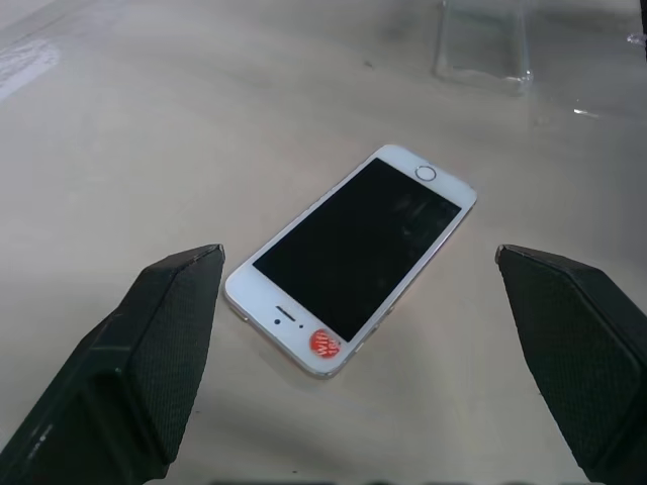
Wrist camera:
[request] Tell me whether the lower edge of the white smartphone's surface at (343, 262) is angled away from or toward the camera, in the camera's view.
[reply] Toward.
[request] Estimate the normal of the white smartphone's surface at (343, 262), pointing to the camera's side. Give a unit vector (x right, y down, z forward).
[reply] x=0.11, y=-0.56, z=-0.82
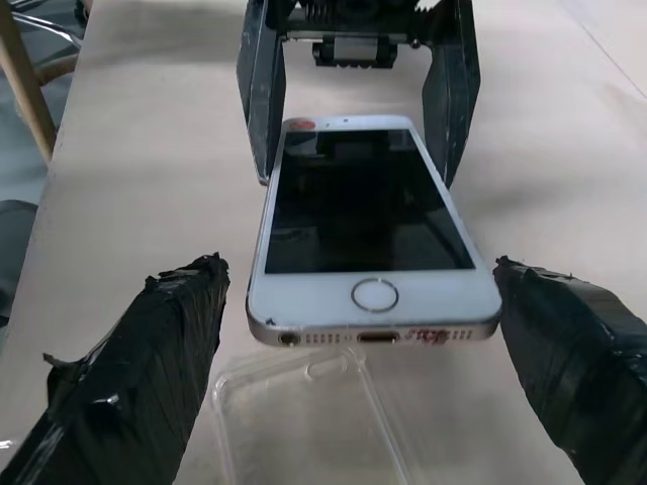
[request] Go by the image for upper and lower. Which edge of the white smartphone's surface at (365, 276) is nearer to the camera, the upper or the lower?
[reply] Lower.
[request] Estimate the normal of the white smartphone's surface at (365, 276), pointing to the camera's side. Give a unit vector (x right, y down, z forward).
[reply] x=-0.03, y=-0.74, z=-0.67
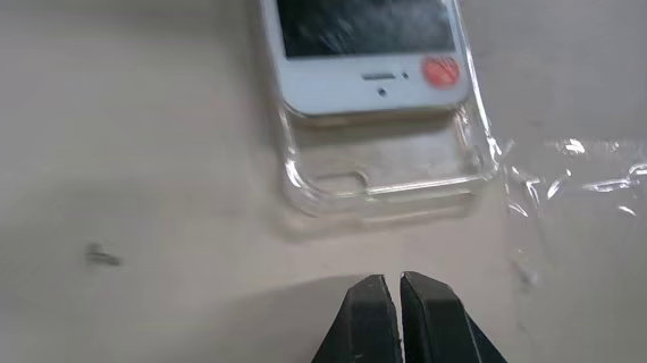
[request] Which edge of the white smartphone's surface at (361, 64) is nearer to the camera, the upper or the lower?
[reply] Lower.
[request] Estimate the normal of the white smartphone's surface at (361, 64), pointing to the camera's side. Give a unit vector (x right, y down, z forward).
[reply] x=0.14, y=-0.36, z=-0.92
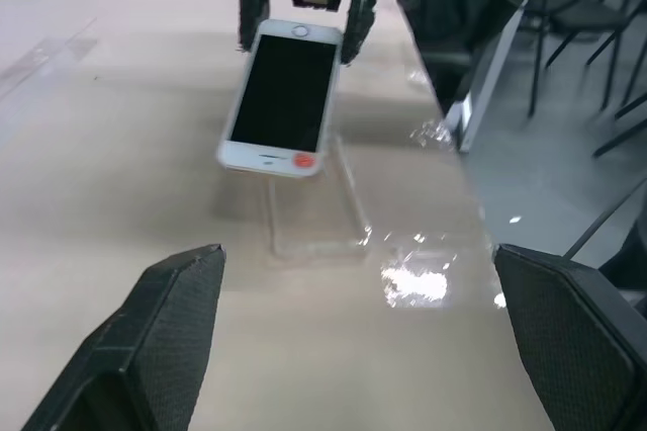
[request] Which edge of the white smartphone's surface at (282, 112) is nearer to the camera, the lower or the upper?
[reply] Lower.
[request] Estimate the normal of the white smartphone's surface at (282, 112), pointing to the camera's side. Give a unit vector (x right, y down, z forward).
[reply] x=0.03, y=-0.51, z=-0.86
